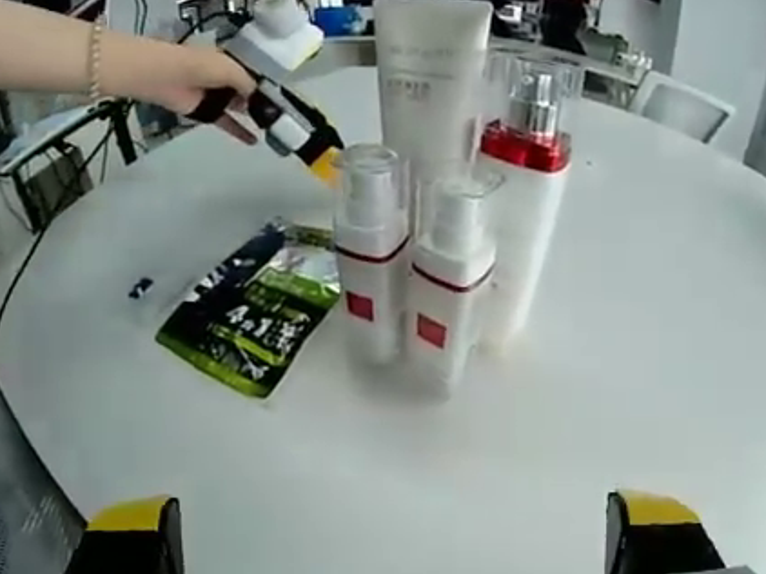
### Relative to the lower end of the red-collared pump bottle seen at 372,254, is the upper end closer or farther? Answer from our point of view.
Closer

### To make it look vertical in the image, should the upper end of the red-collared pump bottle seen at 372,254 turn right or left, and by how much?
Turn it 1° right

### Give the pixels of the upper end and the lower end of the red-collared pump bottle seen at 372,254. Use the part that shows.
371,144 and 374,364

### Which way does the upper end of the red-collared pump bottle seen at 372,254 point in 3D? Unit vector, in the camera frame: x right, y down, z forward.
x=0.00, y=-0.82, z=-0.57

